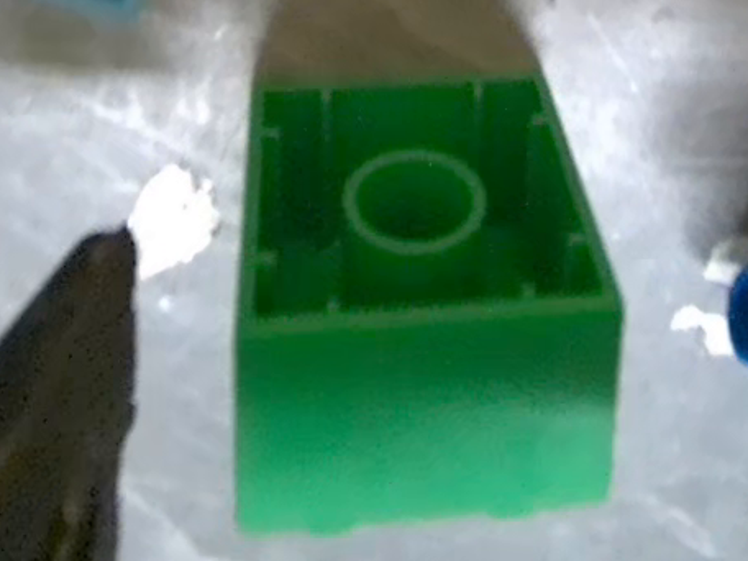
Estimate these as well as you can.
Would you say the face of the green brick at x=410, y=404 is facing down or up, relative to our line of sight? down
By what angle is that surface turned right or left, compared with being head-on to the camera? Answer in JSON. {"direction": "right", "degrees": 8}
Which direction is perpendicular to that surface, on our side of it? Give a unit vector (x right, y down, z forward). [0.07, 0.62, -0.78]
